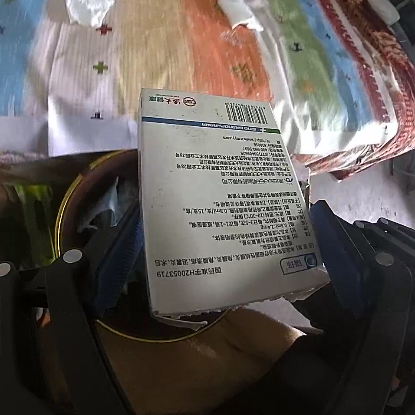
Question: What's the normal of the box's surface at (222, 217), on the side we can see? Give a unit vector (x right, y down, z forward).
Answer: (0.24, -0.24, -0.94)

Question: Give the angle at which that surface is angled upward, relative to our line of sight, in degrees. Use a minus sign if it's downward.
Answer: 13

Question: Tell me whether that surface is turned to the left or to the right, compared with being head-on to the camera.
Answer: To the right.

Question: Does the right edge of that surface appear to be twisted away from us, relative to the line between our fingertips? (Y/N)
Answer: Y

